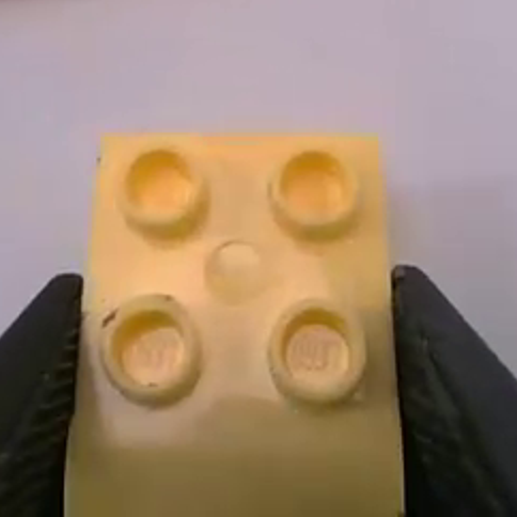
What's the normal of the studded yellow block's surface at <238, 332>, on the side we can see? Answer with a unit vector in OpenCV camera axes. (-0.01, -0.24, -0.97)
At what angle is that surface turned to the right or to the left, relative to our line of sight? left by 2 degrees
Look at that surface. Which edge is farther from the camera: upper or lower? upper
